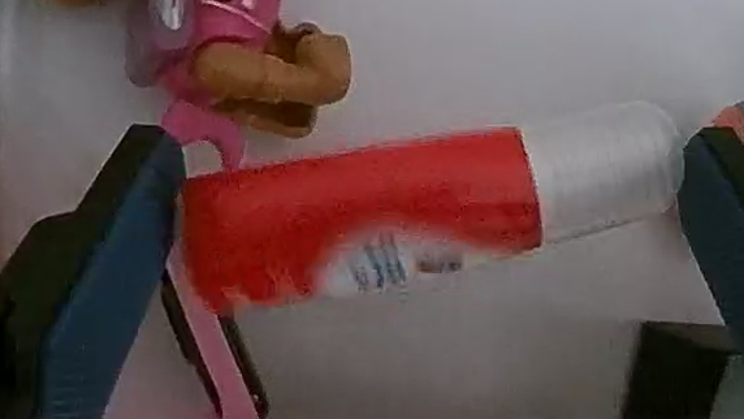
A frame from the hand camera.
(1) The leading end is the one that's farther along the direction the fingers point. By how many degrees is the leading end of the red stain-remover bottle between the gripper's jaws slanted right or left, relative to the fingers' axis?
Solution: 75° right
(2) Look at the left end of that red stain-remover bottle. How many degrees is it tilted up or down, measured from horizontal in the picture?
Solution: 13° down
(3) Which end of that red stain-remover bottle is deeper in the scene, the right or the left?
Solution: Right
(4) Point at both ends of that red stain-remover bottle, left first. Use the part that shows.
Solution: (185,256) and (681,142)
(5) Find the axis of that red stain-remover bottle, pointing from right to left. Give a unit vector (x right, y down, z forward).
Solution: [-0.97, 0.21, -0.11]
